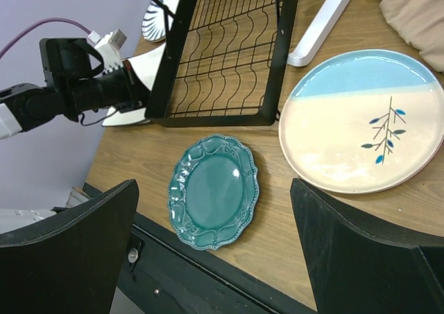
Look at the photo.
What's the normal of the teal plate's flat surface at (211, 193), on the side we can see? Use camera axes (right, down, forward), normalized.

x=-0.58, y=-0.25, z=-0.78

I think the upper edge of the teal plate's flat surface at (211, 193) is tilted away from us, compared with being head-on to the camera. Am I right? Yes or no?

yes

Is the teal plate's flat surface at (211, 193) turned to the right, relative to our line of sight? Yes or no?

no

